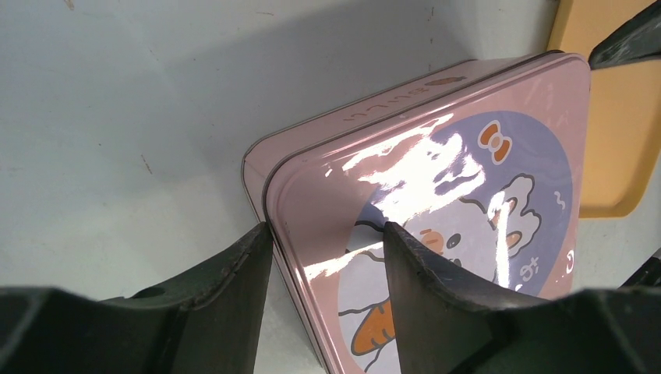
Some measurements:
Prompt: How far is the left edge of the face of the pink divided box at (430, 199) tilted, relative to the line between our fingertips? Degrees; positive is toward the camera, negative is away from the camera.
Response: 24

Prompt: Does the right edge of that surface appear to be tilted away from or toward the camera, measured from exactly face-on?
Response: Away

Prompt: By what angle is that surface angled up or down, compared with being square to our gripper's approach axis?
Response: 31 degrees up

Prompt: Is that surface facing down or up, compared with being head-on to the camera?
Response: Down

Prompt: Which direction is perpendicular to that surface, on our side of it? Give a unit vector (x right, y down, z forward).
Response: (0.40, 0.31, -0.86)

